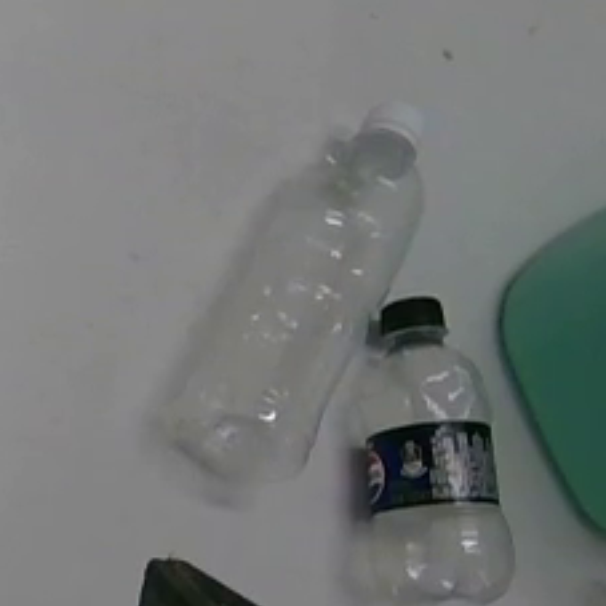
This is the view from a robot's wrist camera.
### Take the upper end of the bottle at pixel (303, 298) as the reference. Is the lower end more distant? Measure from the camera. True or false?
false

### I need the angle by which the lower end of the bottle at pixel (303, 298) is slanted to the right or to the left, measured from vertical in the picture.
27° left

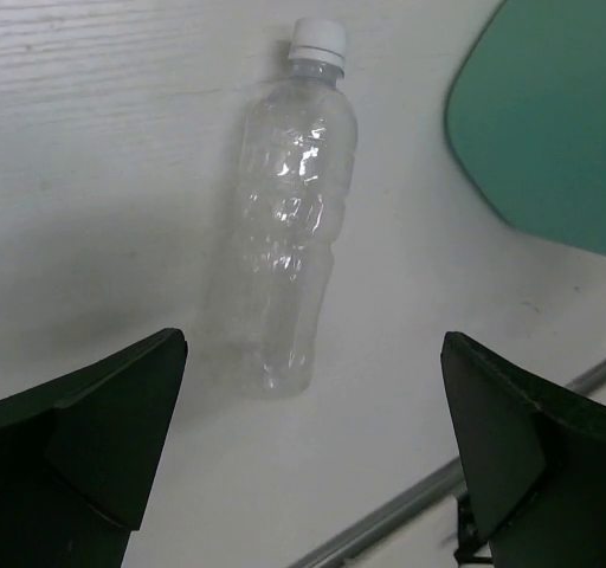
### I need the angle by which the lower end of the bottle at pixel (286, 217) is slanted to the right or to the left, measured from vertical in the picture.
10° left

